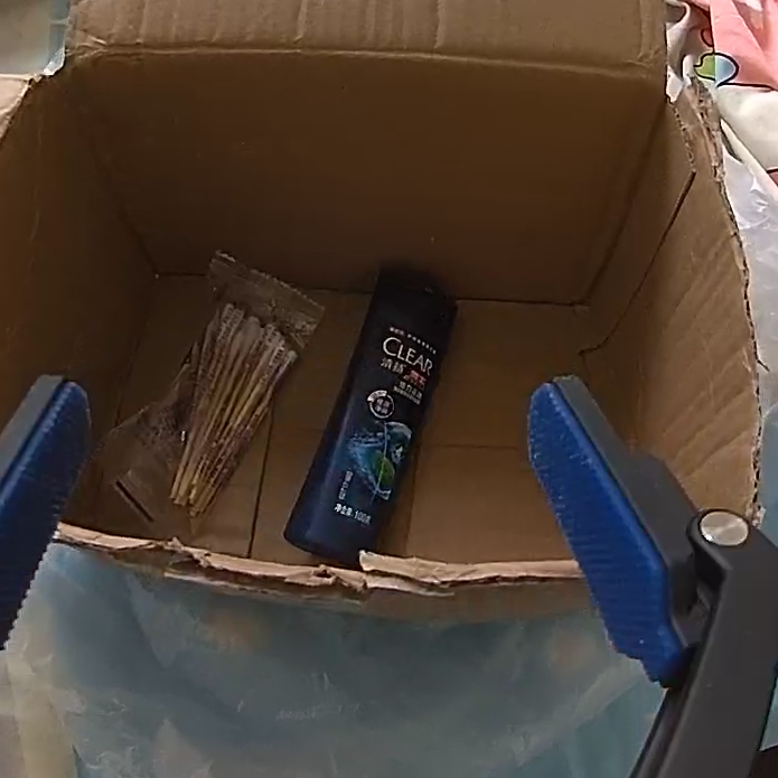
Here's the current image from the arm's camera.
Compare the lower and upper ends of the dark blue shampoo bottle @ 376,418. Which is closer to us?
Lower
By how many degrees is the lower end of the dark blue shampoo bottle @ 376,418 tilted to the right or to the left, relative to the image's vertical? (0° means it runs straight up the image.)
Left by 20 degrees
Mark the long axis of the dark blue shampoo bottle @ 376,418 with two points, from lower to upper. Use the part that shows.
321,561 and 426,272
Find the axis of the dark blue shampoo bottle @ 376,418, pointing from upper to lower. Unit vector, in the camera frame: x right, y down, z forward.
x=-0.31, y=0.89, z=-0.34
